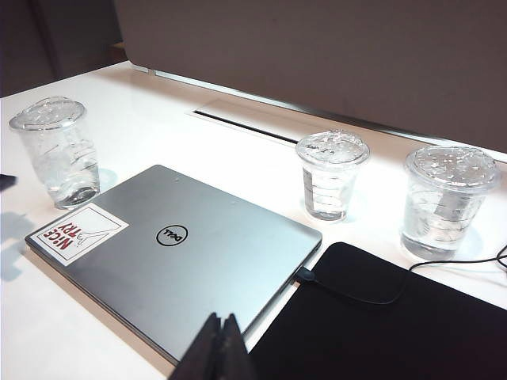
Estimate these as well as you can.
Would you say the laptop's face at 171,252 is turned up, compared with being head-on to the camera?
yep
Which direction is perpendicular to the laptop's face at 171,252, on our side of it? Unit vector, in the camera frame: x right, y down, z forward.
x=-0.04, y=-0.81, z=-0.58
